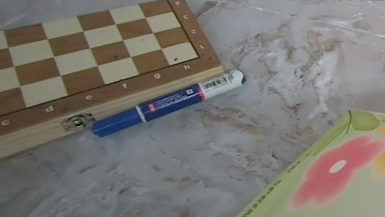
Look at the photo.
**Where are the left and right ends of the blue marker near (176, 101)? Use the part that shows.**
(92, 132) and (244, 76)

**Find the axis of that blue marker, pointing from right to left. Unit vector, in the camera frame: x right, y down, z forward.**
(-0.92, 0.38, -0.02)

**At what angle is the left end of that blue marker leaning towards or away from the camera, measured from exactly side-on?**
0 degrees.

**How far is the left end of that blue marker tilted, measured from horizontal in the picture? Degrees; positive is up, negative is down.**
-20

